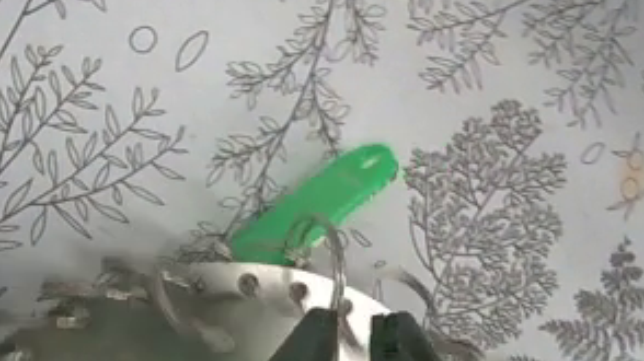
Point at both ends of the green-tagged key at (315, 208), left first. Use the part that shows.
(239, 265) and (391, 151)
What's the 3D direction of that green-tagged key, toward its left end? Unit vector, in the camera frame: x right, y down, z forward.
(-0.74, 0.55, -0.38)
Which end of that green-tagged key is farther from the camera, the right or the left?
The right end
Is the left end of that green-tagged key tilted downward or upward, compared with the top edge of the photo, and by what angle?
37° downward
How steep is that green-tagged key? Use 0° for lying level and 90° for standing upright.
3°
